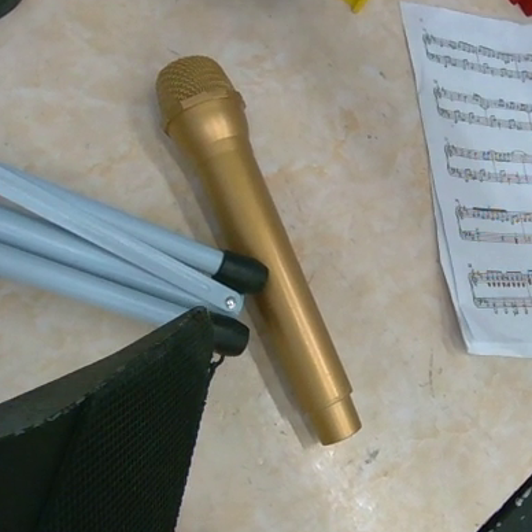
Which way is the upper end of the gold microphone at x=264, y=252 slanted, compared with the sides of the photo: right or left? Left
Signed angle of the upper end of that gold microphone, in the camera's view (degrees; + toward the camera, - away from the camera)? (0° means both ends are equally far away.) -7
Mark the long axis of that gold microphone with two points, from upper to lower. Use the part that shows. x=181, y=58 and x=344, y=438
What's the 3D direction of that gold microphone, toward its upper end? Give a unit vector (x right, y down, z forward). [-0.39, -0.92, 0.08]
